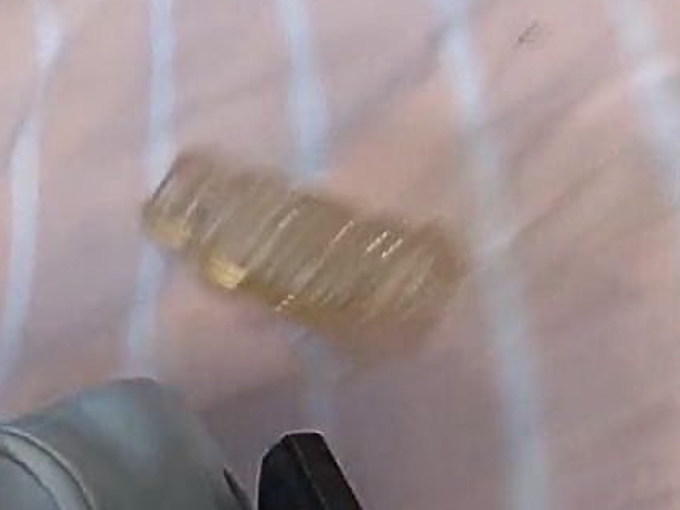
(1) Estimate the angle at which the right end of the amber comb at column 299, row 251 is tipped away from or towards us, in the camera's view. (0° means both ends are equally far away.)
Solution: towards by 35 deg
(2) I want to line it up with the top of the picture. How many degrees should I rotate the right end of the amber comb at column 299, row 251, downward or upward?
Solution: turn it up by 23 deg
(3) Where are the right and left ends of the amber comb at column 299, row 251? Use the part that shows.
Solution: column 447, row 315 and column 150, row 187
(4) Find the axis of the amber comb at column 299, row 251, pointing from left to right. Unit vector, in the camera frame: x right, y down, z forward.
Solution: [0.79, 0.33, -0.52]
